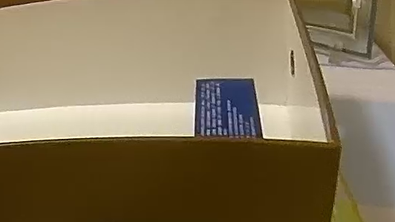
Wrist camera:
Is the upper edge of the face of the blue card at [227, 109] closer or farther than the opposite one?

farther

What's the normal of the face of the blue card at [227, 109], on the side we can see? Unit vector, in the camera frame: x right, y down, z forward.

x=-0.05, y=-0.87, z=-0.48

